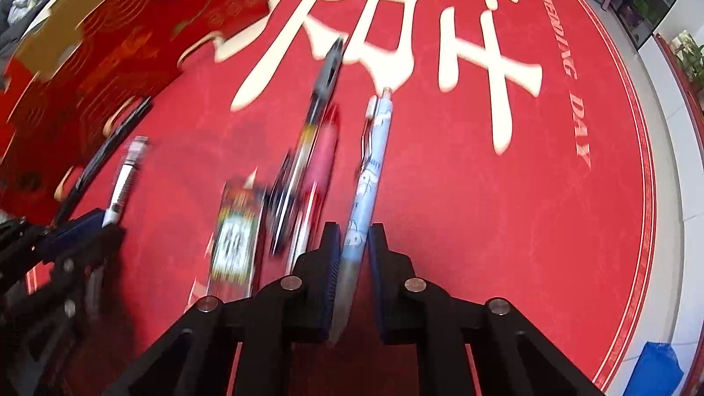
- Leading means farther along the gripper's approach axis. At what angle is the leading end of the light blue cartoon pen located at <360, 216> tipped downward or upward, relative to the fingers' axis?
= 54 degrees upward
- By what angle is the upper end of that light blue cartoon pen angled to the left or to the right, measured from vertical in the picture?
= 11 degrees to the right
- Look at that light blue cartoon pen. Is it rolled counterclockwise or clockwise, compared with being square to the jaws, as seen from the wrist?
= clockwise
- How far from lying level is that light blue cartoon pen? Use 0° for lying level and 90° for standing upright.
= 2 degrees
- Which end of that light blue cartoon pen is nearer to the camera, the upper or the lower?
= the lower end
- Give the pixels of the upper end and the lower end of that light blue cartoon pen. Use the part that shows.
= <383, 87> and <334, 343>
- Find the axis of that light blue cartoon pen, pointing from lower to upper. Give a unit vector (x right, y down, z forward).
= (0.19, -0.95, 0.23)
